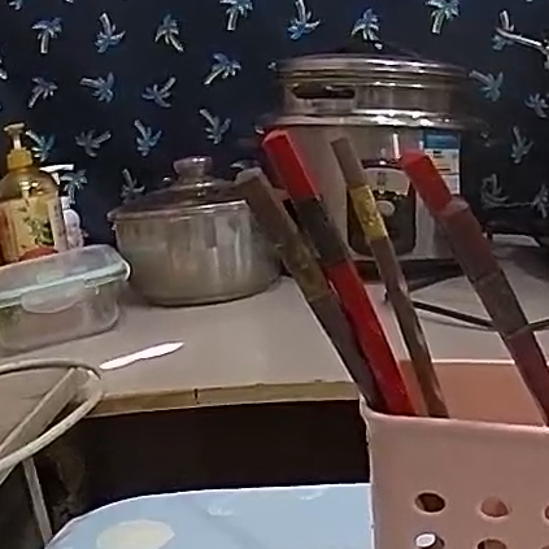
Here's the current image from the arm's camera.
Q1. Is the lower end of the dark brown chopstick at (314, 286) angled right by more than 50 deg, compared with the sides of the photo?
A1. No.

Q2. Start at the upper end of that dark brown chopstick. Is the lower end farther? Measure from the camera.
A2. Yes.

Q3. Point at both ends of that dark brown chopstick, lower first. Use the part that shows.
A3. (378, 406) and (246, 169)

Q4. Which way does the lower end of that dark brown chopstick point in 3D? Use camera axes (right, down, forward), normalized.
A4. (0.46, 0.83, 0.31)

